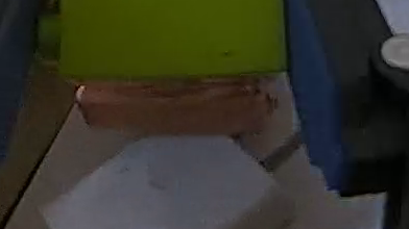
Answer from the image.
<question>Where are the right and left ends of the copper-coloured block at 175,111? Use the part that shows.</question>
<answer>276,112 and 75,105</answer>
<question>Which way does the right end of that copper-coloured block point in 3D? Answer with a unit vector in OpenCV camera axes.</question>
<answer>[1.00, 0.03, -0.07]</answer>
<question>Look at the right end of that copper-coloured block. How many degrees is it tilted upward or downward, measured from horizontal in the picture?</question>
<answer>downward by 2°</answer>
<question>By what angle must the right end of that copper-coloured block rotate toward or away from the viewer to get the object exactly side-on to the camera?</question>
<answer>turn it away from the viewer by 7°</answer>
